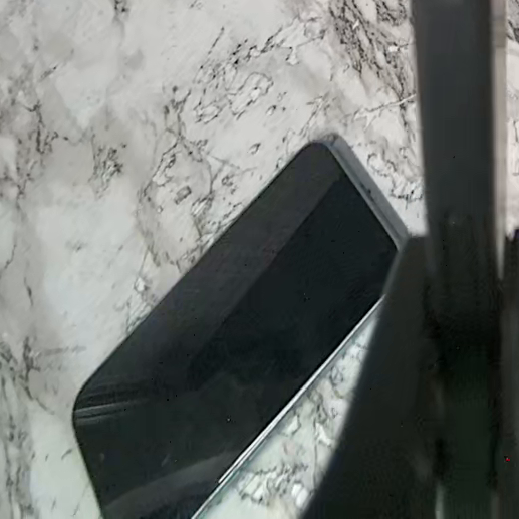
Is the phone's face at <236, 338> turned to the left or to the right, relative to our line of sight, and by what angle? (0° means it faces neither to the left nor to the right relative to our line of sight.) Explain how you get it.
Normal (right, down, forward): (-0.53, -0.07, -0.85)
Result: to the left by 33°
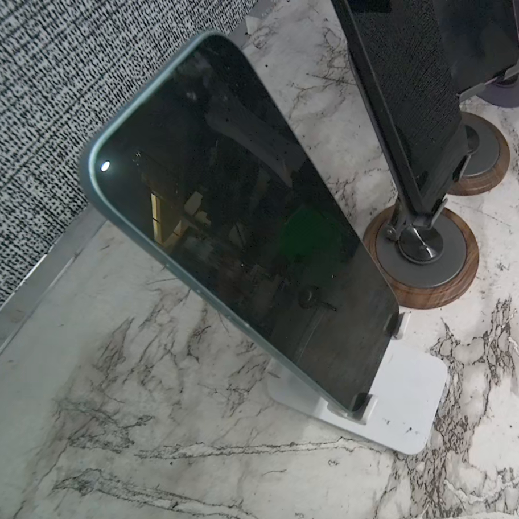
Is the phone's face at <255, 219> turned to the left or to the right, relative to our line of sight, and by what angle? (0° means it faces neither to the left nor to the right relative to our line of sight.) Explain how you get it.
Normal (right, down, forward): (0.60, -0.03, -0.80)
Result: to the right by 36°
